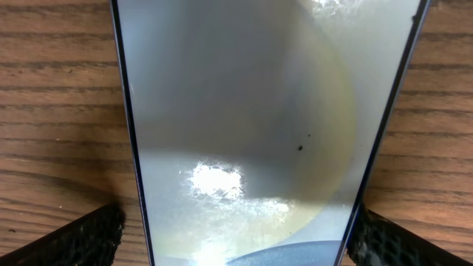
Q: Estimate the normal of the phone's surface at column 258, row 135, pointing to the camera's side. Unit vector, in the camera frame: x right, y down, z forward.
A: (-0.03, 0.40, -0.92)
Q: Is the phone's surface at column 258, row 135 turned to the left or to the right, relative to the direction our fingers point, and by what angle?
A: 1° left
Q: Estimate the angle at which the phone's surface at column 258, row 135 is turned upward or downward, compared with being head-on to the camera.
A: 24° down
